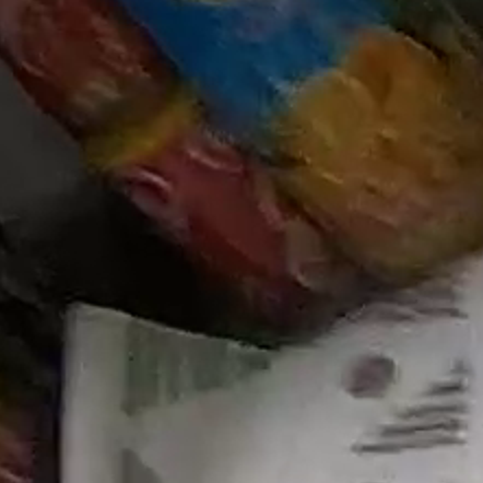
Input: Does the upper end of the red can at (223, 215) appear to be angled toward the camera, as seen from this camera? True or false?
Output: true
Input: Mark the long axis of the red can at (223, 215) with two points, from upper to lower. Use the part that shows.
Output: (120, 107) and (331, 320)
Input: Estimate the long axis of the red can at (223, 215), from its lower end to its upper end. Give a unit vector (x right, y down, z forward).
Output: [-0.67, -0.61, -0.42]
